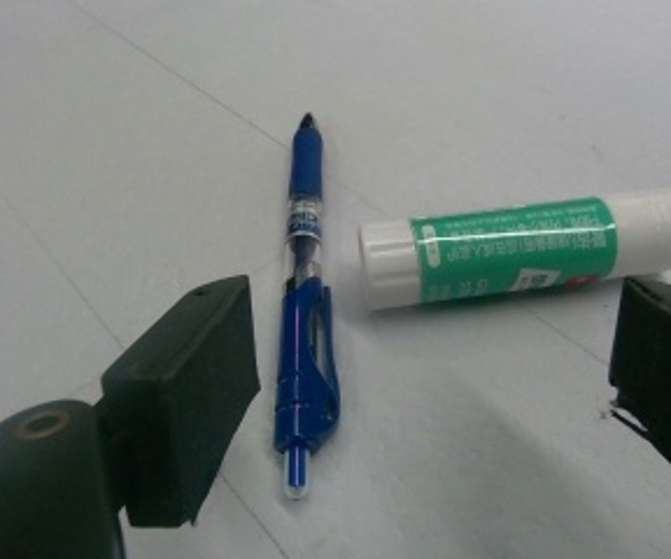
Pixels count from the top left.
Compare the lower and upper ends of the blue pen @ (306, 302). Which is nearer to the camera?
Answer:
the lower end
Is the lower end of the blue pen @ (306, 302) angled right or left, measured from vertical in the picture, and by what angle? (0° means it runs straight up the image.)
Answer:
0 degrees
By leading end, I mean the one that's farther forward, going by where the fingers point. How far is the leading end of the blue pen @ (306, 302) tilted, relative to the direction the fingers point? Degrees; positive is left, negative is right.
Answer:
7
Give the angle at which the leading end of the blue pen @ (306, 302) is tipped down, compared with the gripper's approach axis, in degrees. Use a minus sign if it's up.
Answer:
-34
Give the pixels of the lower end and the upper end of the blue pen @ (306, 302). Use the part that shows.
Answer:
(306, 496) and (307, 115)
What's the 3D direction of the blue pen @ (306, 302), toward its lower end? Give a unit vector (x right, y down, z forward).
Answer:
x=0.03, y=0.79, z=-0.61
